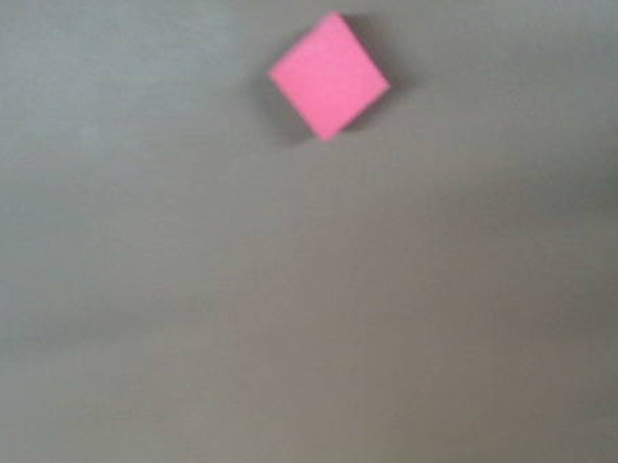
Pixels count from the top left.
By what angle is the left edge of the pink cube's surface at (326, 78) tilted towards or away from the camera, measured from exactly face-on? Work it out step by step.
Normal (right, down, forward): (-0.09, 0.31, -0.95)
Result: 3° away
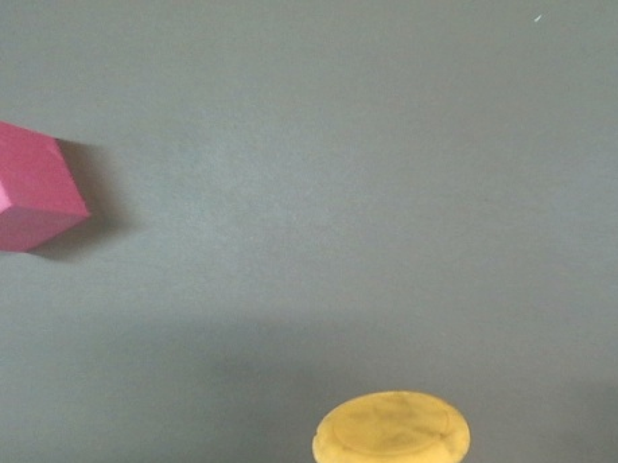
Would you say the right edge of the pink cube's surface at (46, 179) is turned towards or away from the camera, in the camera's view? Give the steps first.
Normal (right, down, forward): (0.87, -0.41, -0.26)
Result: away
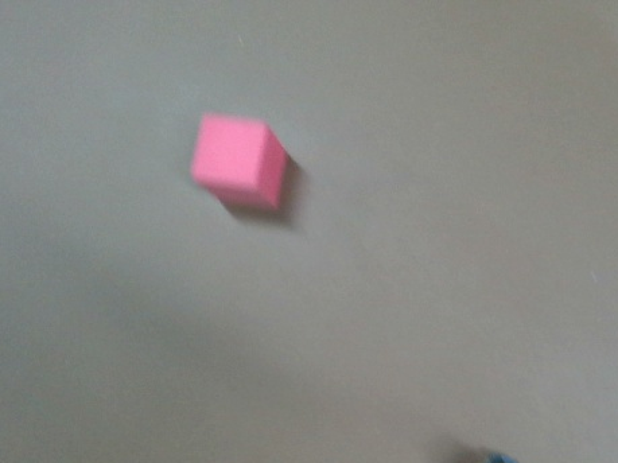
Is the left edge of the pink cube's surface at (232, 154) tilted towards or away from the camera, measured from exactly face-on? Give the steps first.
Normal (right, down, forward): (-0.26, -0.27, -0.93)
Result: away
